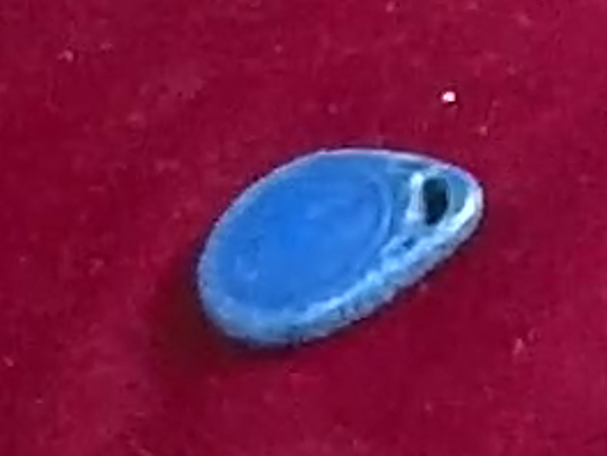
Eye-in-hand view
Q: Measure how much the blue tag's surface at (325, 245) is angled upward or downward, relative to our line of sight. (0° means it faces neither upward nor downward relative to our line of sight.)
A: up by 42 degrees
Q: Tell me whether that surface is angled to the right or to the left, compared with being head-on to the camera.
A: left
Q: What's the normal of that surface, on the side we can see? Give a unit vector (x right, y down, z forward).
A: [-0.37, -0.63, -0.68]
